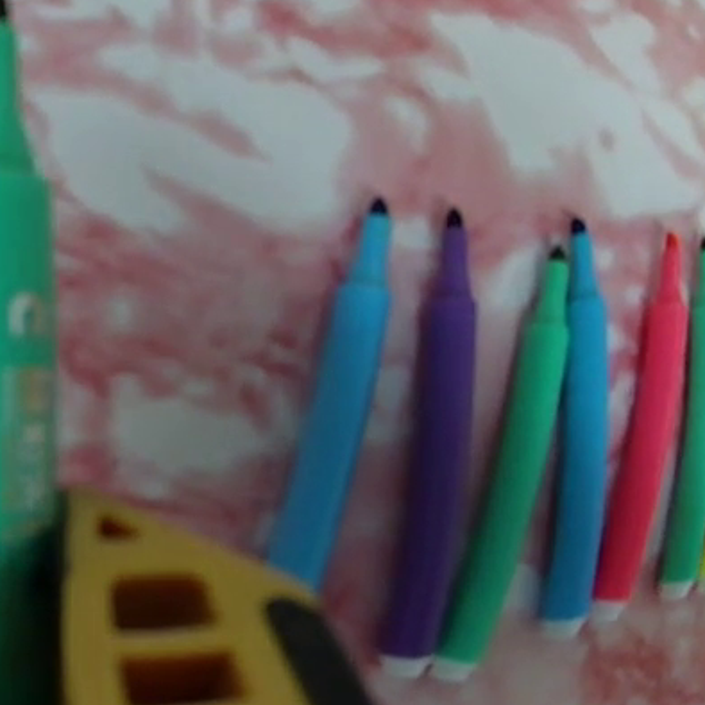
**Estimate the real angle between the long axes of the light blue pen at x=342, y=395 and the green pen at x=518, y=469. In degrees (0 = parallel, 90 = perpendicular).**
3 degrees.

